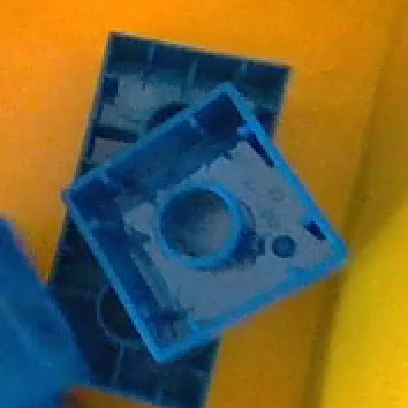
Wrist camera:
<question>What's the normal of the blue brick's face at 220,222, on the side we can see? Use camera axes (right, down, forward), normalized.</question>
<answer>[-0.09, -0.16, -0.98]</answer>
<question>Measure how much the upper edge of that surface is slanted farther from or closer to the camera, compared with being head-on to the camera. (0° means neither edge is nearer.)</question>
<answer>farther from the camera by 8°</answer>
